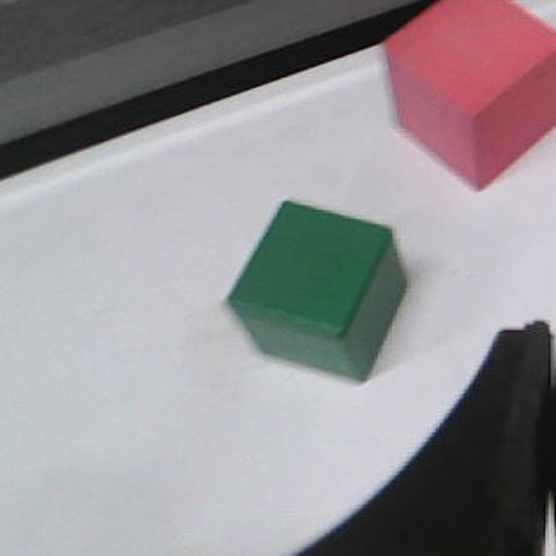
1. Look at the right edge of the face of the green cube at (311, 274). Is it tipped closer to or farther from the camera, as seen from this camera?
Closer
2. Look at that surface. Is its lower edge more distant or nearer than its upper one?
Nearer
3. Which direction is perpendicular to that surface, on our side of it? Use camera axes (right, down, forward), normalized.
(-0.28, -0.40, -0.87)
